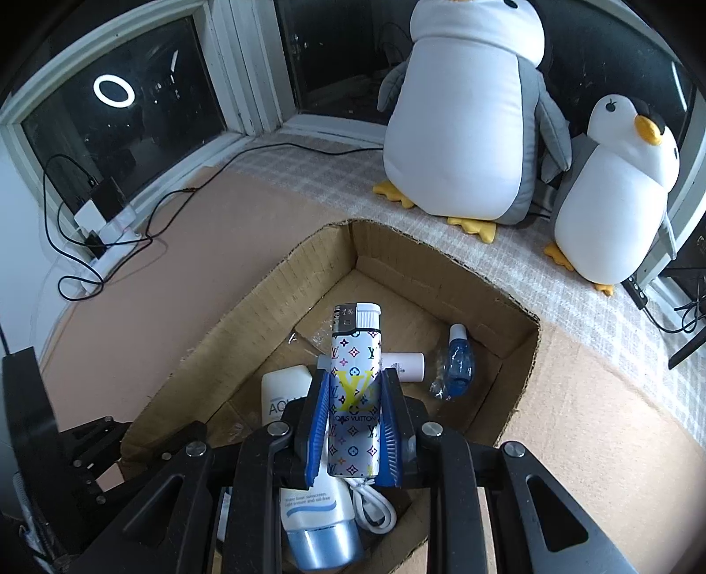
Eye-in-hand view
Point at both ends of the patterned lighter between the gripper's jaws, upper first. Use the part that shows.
(358,302) and (353,477)
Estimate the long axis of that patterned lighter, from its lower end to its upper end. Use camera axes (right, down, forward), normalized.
(0.03, -0.93, 0.35)
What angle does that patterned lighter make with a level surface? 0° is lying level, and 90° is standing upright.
14 deg
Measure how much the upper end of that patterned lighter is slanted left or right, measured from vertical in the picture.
right by 2 deg
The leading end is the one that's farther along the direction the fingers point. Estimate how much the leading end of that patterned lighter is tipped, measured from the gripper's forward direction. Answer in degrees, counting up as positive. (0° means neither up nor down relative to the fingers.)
59
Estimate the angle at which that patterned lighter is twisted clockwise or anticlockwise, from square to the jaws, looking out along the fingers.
clockwise by 2 deg
